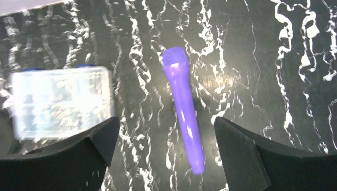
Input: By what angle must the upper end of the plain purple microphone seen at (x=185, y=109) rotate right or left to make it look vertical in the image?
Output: turn it 11° right
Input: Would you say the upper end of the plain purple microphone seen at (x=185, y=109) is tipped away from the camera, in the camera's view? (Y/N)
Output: N
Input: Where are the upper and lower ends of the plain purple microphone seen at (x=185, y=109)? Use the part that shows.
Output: (x=173, y=47) and (x=198, y=174)
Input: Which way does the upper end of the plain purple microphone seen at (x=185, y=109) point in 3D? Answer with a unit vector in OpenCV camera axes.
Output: (-0.21, -0.97, -0.11)
